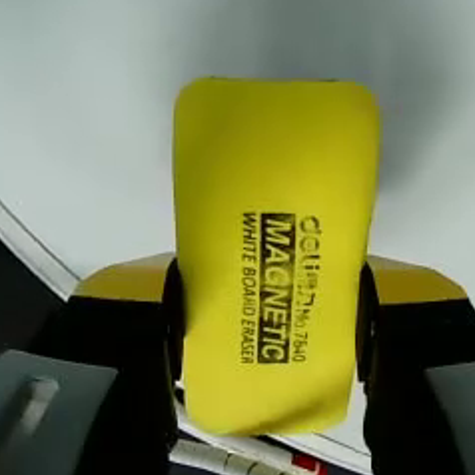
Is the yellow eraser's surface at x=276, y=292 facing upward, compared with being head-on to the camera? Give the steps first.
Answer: Normal (right, down, forward): x=-0.03, y=0.33, z=-0.94
Result: No.
